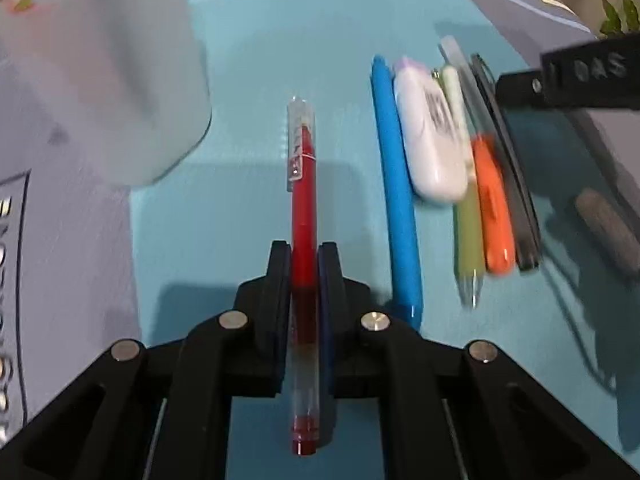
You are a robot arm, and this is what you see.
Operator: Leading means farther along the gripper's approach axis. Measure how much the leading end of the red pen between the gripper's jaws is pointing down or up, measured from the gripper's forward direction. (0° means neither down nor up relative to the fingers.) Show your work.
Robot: Ends: upper <301, 97>; lower <308, 455>
Axis, lower to upper (right, down, forward): x=-0.04, y=-0.94, z=0.34
Fingers: x=-0.04, y=-0.46, z=0.89
Result: 42 degrees up
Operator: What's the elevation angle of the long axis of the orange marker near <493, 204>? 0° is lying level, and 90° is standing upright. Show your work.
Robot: Ends: lower <503, 275>; upper <478, 133>
Axis, upper to lower (right, down, forward): x=-0.07, y=0.93, z=-0.36
Up: x=0.08, y=-0.34, z=-0.94
Result: 1 degree
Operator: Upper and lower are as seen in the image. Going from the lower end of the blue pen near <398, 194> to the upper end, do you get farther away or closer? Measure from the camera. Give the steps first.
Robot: Ends: upper <376, 56>; lower <410, 332>
Axis, lower to upper (right, down, forward): x=-0.01, y=-0.95, z=0.30
Result: farther away
